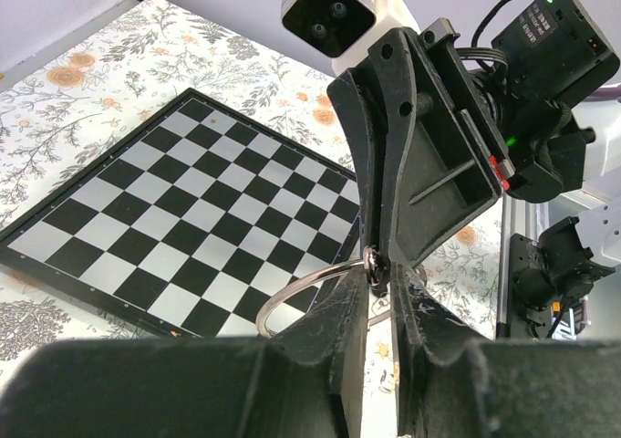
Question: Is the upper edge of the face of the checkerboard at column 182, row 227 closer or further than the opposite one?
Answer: Further

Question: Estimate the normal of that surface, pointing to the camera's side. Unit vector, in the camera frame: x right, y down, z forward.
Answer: x=0.19, y=-0.55, z=-0.81

